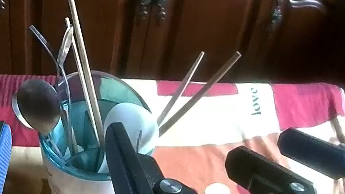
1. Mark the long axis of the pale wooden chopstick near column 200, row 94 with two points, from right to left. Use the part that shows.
column 239, row 52 and column 158, row 133
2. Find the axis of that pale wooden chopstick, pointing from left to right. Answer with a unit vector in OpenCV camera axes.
x=0.71, y=-0.68, z=-0.19
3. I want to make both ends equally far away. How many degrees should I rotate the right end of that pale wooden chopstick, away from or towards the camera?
turn it 7 deg away from the camera
